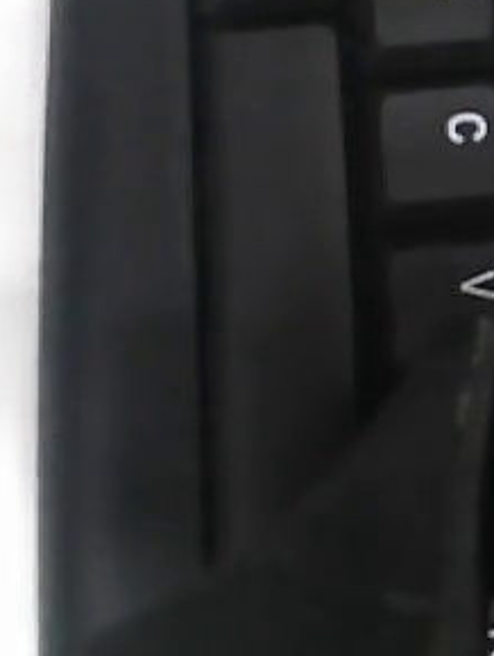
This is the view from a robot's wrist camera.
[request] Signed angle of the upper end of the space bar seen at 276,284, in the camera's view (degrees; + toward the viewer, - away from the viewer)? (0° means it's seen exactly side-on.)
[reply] -5
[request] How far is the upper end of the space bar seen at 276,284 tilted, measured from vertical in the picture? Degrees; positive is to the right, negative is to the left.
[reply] -1
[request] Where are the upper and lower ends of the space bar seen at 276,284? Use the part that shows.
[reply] 271,27 and 280,557
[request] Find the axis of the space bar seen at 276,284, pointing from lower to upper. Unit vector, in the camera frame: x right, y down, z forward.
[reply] [-0.03, -1.00, 0.04]
